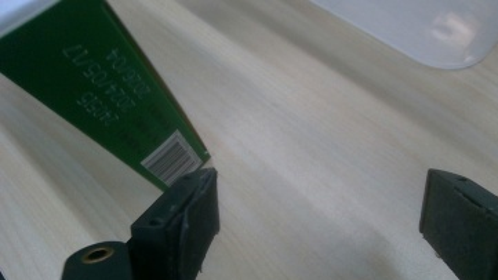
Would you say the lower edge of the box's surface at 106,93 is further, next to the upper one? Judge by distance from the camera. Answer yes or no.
yes
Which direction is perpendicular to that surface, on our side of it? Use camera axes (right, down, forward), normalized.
[0.70, 0.55, -0.45]
